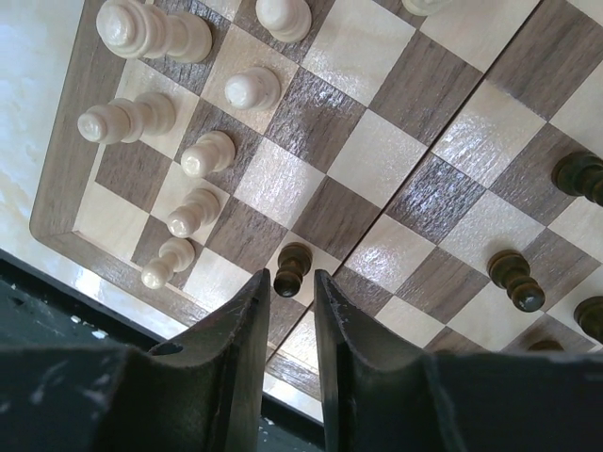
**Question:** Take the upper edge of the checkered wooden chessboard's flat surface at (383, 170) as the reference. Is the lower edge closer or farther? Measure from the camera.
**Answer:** farther

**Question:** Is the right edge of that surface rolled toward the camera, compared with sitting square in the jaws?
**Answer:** yes

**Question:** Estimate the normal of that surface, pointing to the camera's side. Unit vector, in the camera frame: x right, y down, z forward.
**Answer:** [-0.15, 0.40, -0.90]

